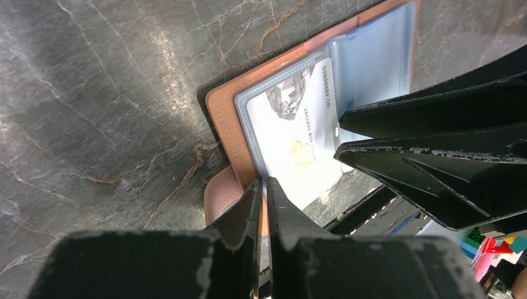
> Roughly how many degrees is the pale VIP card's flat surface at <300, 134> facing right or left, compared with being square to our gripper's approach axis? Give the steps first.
Normal (right, down, forward): [0.58, 0.36, -0.73]
Fingers: [0.01, -0.77, 0.64]
Result: Right by 38 deg.
